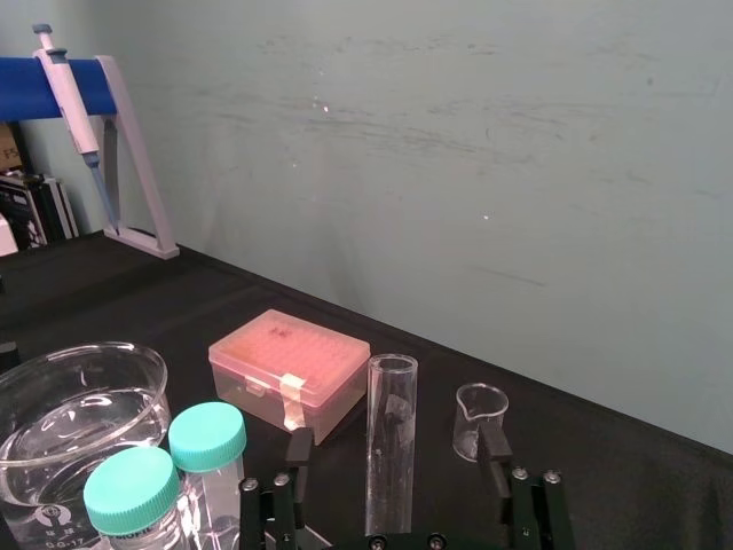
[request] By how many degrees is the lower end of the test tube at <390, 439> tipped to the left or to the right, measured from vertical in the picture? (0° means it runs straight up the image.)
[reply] 0 deg
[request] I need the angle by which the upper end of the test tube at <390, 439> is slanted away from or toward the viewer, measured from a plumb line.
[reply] 18 deg away from the viewer
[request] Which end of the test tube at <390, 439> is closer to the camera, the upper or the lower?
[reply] the upper end
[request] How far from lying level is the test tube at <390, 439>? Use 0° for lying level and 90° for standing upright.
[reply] 71 deg
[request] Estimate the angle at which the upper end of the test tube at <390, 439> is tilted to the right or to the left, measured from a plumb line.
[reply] 3 deg to the left
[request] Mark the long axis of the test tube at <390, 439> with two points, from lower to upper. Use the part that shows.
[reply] <389, 535> and <391, 354>
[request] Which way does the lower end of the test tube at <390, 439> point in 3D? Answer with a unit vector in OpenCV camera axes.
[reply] [0.00, 0.99, 0.14]
